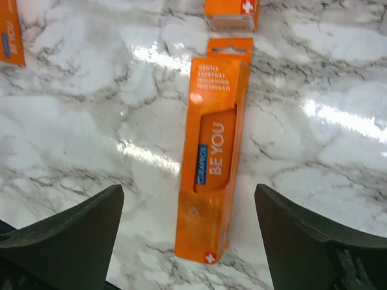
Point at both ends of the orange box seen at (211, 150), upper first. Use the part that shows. (223, 35) and (200, 262)
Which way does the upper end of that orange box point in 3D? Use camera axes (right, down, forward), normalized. x=0.09, y=-0.99, z=-0.05
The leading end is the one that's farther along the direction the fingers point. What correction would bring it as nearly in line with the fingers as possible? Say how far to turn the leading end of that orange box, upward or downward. Turn it down by 46 degrees.
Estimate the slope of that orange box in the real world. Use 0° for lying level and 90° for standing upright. 3 degrees.
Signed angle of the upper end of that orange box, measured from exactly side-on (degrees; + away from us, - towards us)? -4
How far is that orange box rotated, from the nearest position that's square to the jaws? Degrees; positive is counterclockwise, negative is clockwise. -9
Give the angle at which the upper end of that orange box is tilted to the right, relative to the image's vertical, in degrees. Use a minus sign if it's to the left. 6
